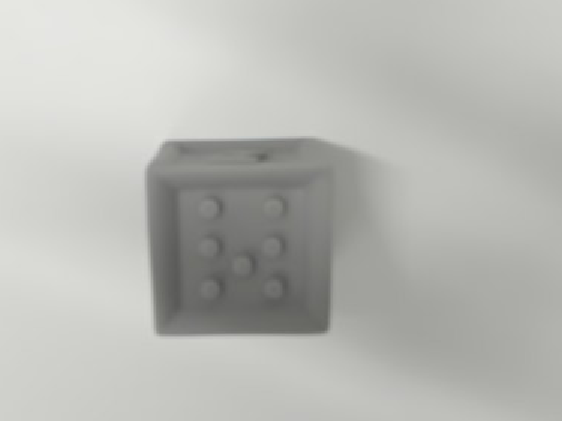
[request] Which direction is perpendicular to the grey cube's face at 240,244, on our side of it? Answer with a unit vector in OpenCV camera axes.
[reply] [0.07, 0.22, -0.97]
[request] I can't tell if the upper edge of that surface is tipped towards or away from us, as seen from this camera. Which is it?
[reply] Towards us
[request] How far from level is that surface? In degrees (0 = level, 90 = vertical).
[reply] 2°
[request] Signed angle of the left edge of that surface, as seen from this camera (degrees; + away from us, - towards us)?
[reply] -1
